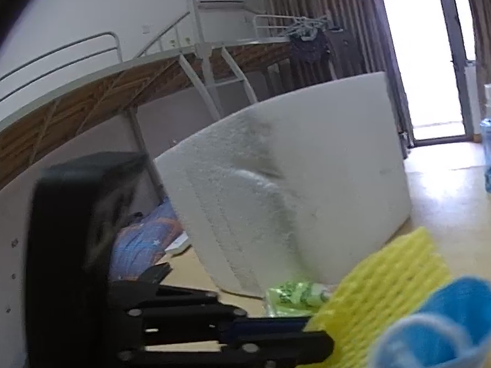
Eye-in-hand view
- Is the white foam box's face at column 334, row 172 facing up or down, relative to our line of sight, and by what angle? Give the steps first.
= Normal (right, down, forward): x=0.56, y=-0.08, z=-0.82
Result: 6 degrees up
